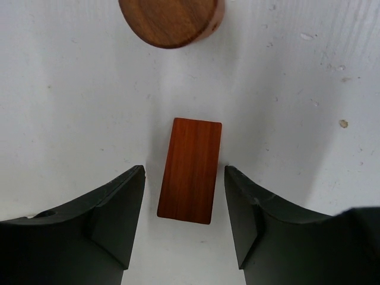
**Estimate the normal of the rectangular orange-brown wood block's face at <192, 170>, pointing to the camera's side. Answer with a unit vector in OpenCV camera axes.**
(-0.04, -0.29, -0.96)

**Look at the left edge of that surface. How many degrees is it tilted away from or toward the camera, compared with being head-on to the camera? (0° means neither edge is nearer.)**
away by 2°

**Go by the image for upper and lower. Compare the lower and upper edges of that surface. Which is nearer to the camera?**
lower

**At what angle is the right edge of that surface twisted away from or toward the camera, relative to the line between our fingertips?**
toward by 2°

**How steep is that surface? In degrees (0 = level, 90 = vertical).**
44°

